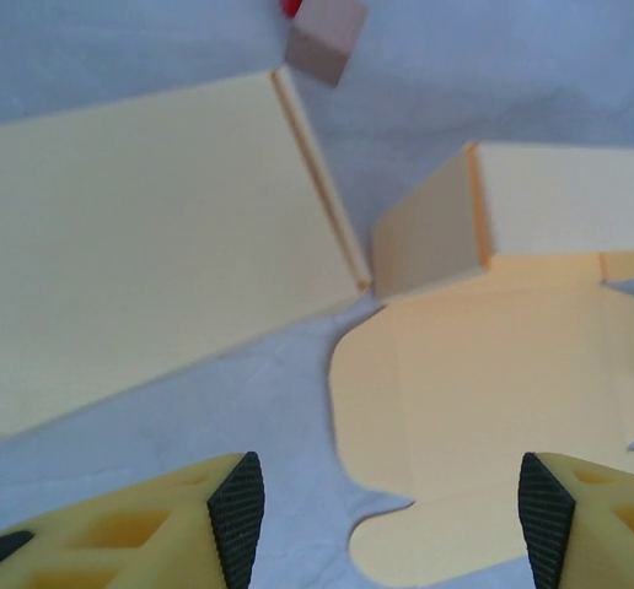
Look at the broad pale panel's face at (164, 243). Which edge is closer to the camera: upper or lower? The lower edge
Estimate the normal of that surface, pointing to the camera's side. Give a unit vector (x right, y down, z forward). [0.20, -0.14, -0.97]
